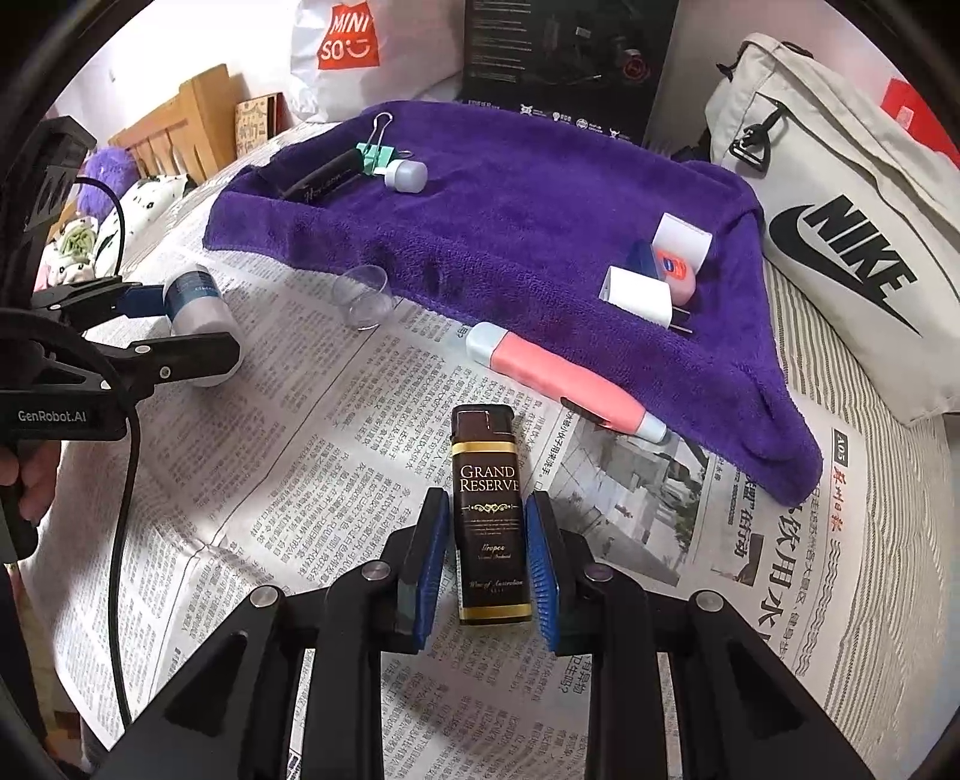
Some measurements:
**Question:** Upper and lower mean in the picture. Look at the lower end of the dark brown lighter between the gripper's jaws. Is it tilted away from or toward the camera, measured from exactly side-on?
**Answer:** Toward

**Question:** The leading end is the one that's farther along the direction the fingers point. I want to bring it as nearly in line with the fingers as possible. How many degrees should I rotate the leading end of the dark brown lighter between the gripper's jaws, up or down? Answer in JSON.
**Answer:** {"turn": "down", "degrees": 47}

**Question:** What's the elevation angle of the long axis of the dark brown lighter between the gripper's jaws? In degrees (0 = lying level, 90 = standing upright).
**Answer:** 3°

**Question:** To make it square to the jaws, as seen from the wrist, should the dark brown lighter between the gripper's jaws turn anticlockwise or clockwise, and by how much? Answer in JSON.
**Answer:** {"turn": "clockwise", "degrees": 2}

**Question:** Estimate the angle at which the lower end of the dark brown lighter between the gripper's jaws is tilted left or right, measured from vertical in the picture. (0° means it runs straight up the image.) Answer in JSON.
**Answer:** {"direction": "right", "degrees": 2}

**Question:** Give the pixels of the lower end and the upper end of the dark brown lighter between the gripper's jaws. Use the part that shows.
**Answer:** (491, 624) and (485, 403)

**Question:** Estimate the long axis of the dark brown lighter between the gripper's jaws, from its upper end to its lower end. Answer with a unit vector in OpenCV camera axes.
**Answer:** (0.02, 0.86, -0.51)

